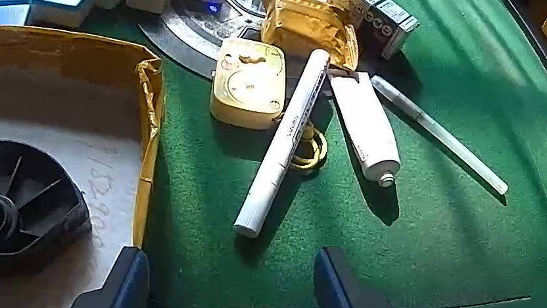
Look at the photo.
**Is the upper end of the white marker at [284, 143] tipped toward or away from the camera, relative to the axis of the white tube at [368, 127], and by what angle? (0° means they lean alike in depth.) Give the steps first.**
Ends: upper [323, 50]; lower [242, 236]
Axis, lower to upper (right, down, forward): [0.35, -0.78, 0.52]
Other ends: upper [345, 69]; lower [388, 186]
Other axis, lower to upper: [-0.11, -0.75, 0.65]
Result: Toward by 8 degrees.

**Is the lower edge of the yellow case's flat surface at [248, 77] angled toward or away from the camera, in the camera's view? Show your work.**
Normal (right, down, forward): [0.28, -0.51, -0.82]
Result: Toward.

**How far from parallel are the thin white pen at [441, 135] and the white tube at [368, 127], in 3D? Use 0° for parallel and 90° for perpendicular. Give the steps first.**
Ends: right [507, 195]; left [371, 78]
Axis, left to right (right, down, forward): [0.77, 0.63, -0.14]
Other ends: upper [345, 69]; lower [388, 186]
Other axis, lower to upper: [-0.11, -0.75, 0.65]
Result: 50 degrees.

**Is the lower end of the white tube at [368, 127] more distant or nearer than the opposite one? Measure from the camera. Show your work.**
Ends: lower [388, 186]; upper [345, 69]
Axis, upper to lower (right, down, forward): [0.11, 0.75, -0.65]
Result: Nearer.

